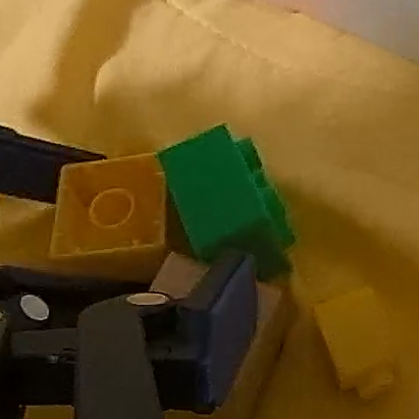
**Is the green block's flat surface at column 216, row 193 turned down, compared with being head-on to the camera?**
no

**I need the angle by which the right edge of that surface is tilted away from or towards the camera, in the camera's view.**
towards the camera by 13°

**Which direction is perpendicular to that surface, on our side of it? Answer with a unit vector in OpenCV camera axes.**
(-0.21, -0.43, -0.88)

